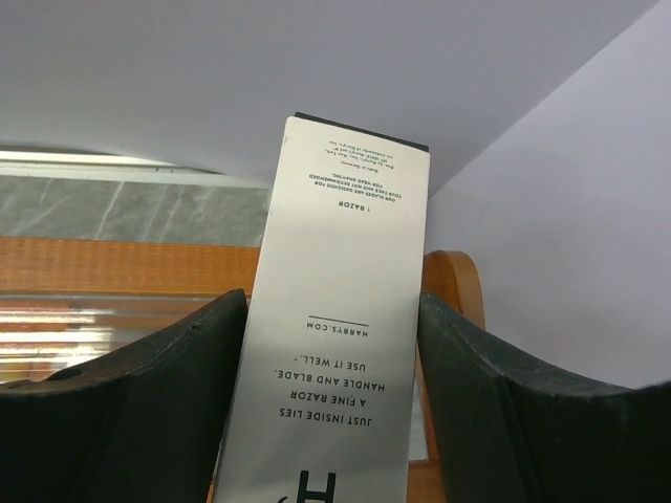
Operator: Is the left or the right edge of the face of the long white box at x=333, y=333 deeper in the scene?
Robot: The right edge.
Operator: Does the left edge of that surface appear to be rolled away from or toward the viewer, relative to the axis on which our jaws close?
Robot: Toward the viewer.
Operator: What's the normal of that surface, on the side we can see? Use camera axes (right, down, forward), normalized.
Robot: (0.26, -0.26, -0.93)
